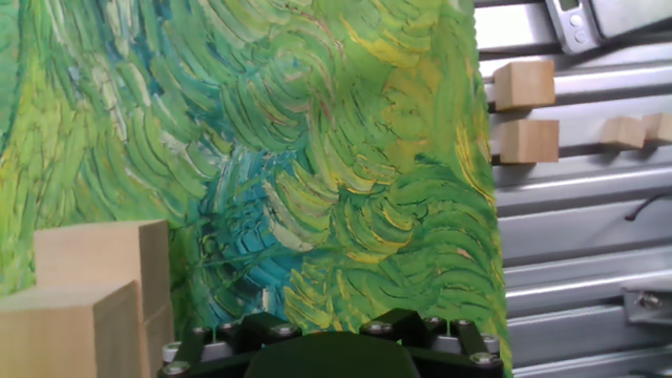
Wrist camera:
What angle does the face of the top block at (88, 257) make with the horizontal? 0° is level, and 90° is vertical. 5°
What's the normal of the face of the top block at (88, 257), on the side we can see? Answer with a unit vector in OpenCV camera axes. (0.08, -0.07, -0.99)
